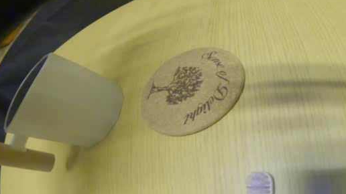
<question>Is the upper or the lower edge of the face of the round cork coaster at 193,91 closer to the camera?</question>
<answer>the lower edge</answer>
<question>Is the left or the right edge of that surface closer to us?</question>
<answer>the right edge</answer>
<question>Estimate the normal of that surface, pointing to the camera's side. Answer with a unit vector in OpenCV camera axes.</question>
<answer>[-0.48, -0.48, -0.74]</answer>
